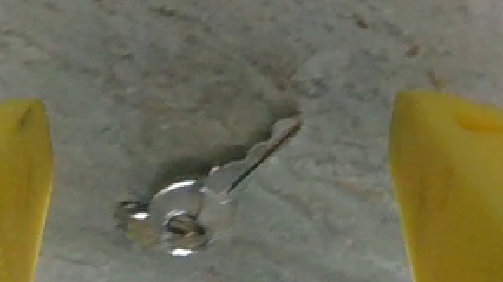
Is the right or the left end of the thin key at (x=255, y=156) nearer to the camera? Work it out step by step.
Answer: Ends: right (x=301, y=119); left (x=209, y=195)
Axis, left to right (right, down, forward): [0.72, -0.57, -0.39]
Result: the right end
